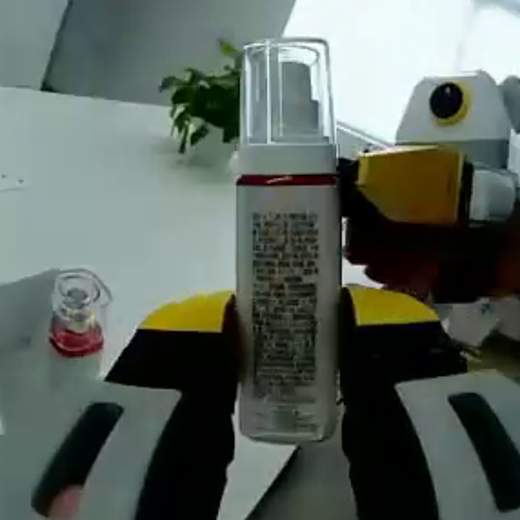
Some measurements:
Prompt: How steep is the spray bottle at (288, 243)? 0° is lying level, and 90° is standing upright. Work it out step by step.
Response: Ends: lower (288, 442); upper (285, 39)
Axis, upper to lower (right, down, forward): (0.01, 0.99, 0.12)
Up: (0.35, -0.82, -0.45)
Result: 60°

